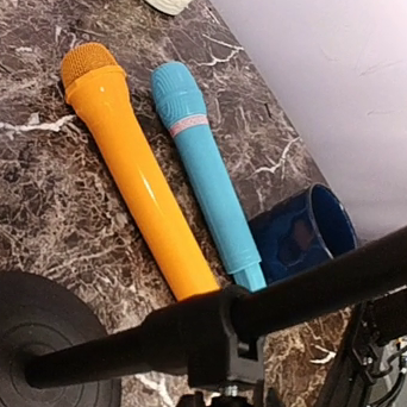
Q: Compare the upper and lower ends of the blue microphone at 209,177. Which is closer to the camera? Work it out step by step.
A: Ends: upper 166,63; lower 253,291
Axis, lower to upper (right, down, forward): [-0.35, -0.93, 0.15]
Result: lower
